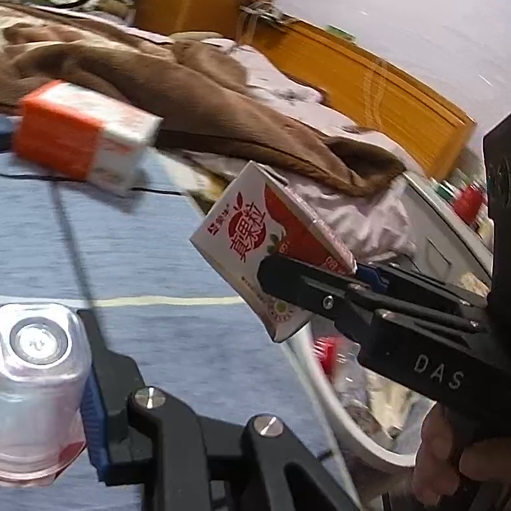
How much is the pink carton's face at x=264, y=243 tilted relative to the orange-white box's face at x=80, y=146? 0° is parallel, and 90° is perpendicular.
26°
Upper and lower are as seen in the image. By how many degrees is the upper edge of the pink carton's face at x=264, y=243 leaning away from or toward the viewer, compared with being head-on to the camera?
13° toward
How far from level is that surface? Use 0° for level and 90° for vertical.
80°
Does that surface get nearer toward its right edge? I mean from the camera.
Yes
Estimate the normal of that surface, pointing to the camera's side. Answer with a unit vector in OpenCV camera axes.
[-0.23, 0.24, -0.94]
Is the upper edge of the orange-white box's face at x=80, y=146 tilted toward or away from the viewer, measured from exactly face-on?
Toward
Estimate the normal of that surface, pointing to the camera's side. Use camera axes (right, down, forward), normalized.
[0.05, 0.56, -0.83]
